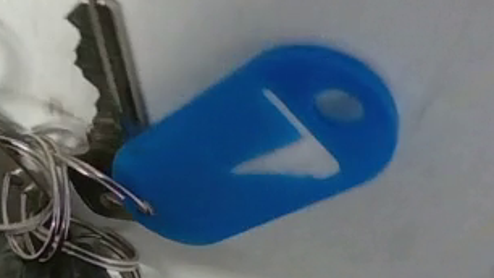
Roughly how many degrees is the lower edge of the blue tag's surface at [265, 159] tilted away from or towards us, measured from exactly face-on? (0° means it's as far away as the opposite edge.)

49 deg away

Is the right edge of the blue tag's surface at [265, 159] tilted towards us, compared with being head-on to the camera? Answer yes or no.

yes

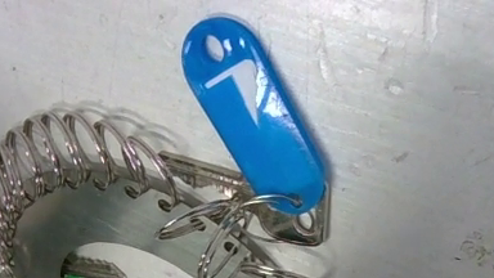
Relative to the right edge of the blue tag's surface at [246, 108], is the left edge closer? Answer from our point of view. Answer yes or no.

no

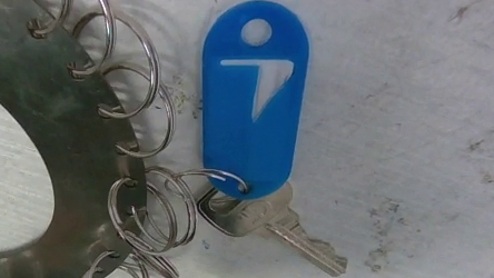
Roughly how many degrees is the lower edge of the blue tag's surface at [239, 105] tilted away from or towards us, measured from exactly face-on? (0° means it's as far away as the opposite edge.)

27 deg away

